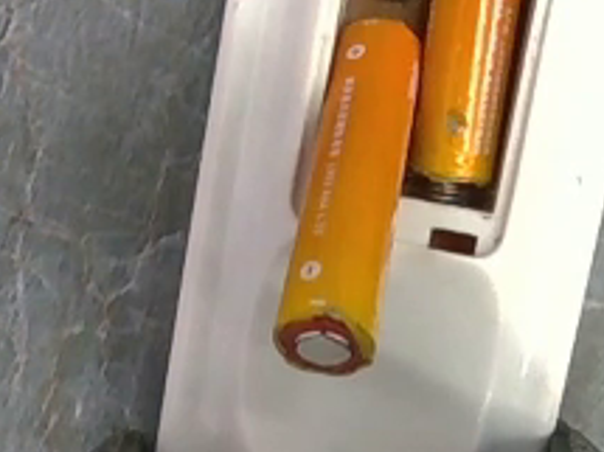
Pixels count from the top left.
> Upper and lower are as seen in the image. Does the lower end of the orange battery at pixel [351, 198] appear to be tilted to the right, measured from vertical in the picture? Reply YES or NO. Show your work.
Ends: lower [318, 372]; upper [385, 18]
Result: NO
